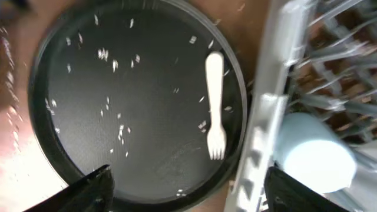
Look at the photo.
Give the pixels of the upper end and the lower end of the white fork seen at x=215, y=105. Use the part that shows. x=212, y=52 and x=217, y=159
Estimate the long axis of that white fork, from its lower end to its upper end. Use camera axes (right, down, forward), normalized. (-0.06, -0.99, -0.15)
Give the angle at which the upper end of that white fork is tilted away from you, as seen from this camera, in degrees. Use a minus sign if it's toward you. -10
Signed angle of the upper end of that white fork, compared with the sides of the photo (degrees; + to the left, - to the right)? 2
